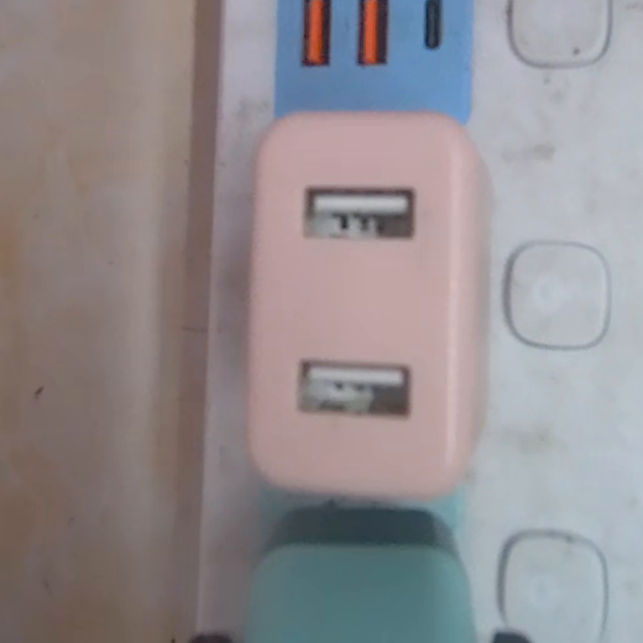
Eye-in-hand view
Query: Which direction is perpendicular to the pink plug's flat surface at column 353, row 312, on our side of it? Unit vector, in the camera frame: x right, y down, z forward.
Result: [-0.21, 0.04, -0.98]
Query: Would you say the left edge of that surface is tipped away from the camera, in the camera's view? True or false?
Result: true
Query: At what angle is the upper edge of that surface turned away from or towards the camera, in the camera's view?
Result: towards by 2 deg
